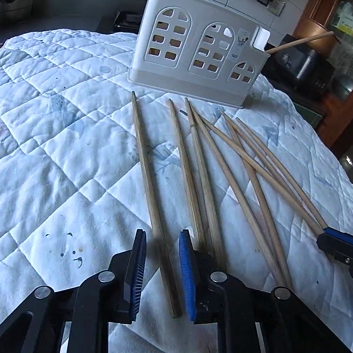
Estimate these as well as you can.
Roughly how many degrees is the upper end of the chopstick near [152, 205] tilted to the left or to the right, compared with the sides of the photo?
11 deg left
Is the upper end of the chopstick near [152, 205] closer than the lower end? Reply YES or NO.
NO
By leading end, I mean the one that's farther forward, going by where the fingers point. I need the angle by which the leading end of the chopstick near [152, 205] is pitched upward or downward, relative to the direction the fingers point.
39 deg up
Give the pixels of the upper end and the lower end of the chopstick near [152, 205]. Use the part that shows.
[132, 91] and [176, 317]
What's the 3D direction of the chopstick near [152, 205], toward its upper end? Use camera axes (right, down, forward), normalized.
(-0.23, -0.78, 0.58)
